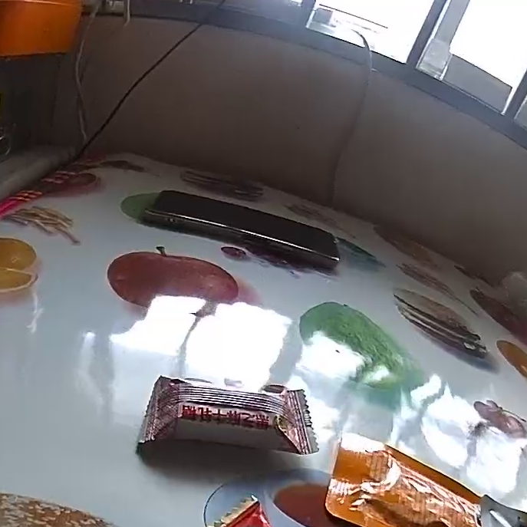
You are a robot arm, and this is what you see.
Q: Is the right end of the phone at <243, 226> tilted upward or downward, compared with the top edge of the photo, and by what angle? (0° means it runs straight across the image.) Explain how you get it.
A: Ends: right <340, 258>; left <144, 203>
Result: Downward by 16 degrees.
